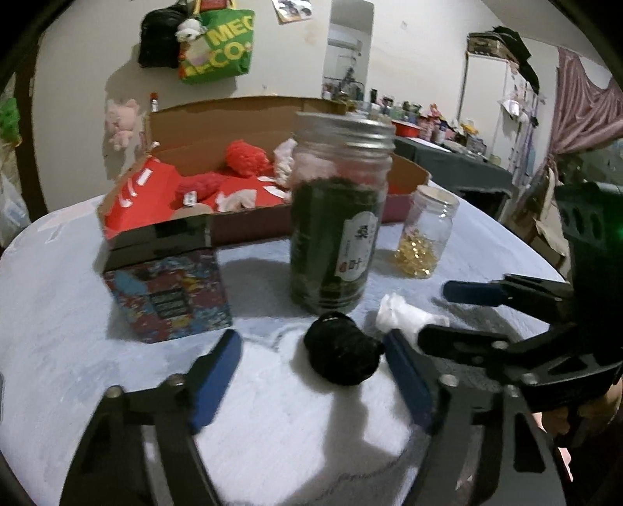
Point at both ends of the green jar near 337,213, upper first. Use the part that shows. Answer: 347,111 and 324,316
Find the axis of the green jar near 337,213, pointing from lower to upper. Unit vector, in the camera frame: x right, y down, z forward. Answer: [0.05, -0.84, -0.54]
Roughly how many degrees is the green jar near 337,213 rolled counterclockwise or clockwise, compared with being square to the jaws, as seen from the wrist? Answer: Clockwise by 2°.
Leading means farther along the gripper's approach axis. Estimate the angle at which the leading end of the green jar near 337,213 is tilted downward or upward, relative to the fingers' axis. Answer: Downward by 68°.
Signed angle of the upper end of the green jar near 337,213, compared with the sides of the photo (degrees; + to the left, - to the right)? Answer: -6
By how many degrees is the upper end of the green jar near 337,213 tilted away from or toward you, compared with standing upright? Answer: Away from me by 3°.
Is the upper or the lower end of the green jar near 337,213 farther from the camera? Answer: The lower end.
